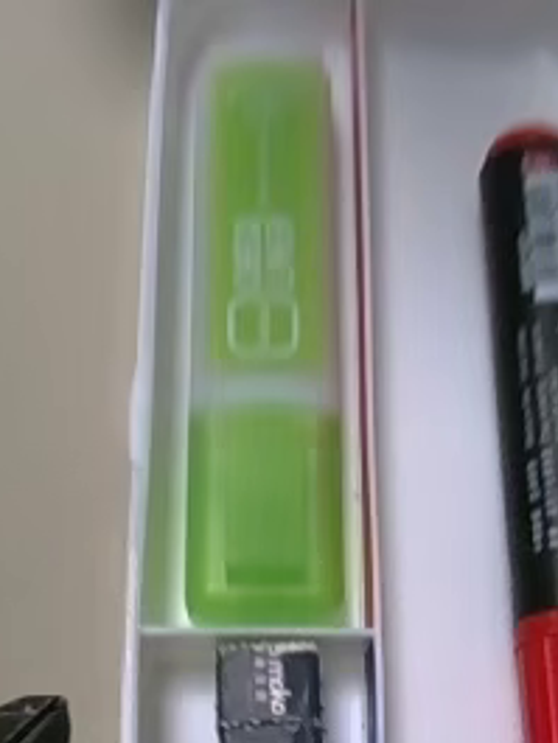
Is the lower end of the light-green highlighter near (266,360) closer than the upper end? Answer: yep
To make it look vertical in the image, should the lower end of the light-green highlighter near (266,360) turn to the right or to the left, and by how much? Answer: 0 deg
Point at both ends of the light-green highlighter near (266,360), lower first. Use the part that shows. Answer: (266,626) and (266,59)
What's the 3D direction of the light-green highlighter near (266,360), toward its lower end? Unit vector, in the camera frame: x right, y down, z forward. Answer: [0.00, 0.85, -0.52]
